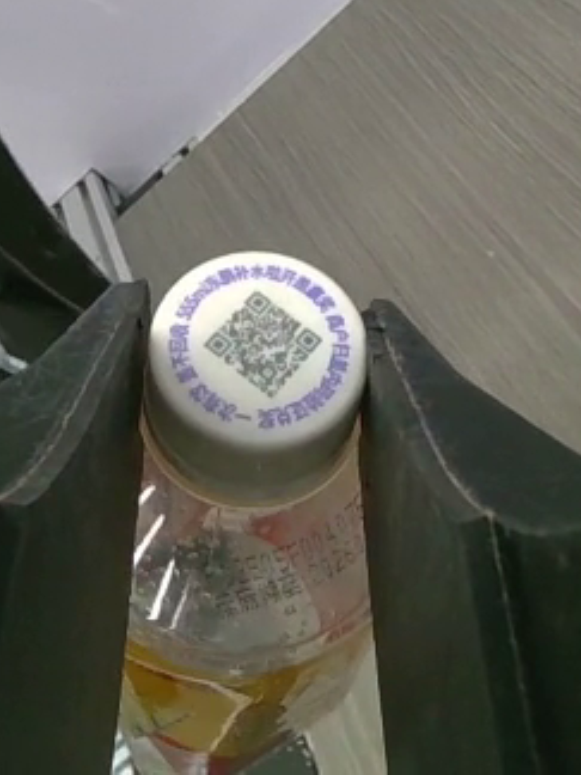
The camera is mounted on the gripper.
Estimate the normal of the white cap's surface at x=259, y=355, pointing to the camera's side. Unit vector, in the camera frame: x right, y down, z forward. x=0.06, y=-0.44, z=-0.90
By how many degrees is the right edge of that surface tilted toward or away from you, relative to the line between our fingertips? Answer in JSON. {"direction": "away", "degrees": 2}
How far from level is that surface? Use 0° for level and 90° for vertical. 39 degrees
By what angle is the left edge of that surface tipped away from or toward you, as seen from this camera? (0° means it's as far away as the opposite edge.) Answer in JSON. {"direction": "toward", "degrees": 2}
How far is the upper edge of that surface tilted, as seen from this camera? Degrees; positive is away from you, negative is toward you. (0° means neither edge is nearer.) 28
